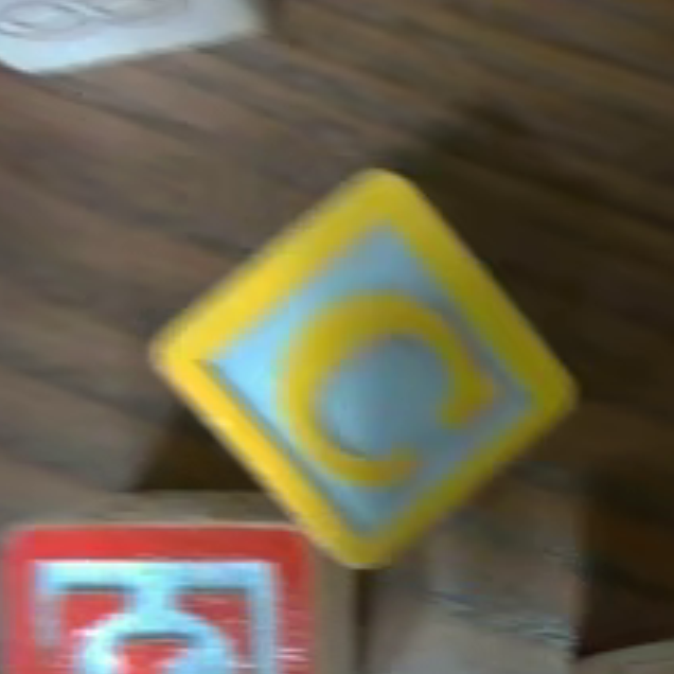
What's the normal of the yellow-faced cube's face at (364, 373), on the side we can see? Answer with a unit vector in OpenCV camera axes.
[-0.18, -0.03, -0.98]
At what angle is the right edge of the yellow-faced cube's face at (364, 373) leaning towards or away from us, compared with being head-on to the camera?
9 degrees towards us.
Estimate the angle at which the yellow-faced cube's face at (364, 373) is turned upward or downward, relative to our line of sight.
0 degrees.
